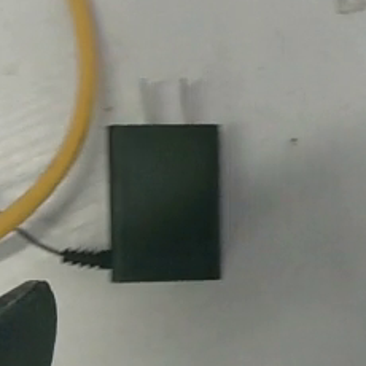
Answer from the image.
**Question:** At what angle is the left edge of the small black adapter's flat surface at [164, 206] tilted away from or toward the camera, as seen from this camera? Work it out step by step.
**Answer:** Normal (right, down, forward): (0.10, -0.02, -0.99)
Result: Toward by 4 degrees.

